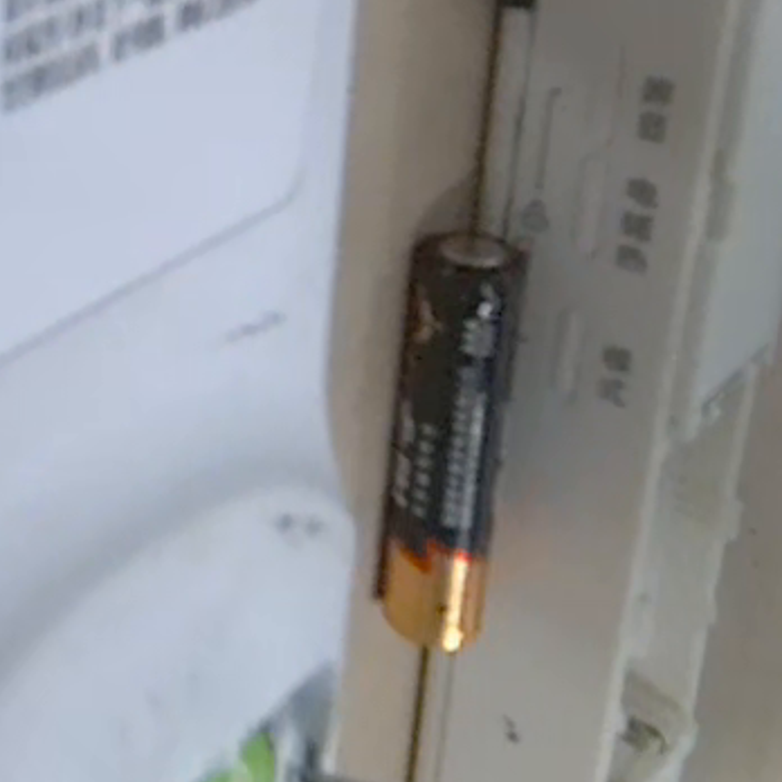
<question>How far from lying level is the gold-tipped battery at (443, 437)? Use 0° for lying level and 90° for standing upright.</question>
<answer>1 deg.</answer>
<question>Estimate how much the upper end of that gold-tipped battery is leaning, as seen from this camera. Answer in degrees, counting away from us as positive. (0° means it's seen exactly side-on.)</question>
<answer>-29</answer>
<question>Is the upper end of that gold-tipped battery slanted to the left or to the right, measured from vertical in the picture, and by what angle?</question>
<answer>To the right by 6 deg.</answer>
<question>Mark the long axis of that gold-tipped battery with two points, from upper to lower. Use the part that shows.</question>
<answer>(465, 231) and (421, 648)</answer>
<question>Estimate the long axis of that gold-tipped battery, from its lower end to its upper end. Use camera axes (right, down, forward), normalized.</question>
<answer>(0.11, -0.88, -0.45)</answer>
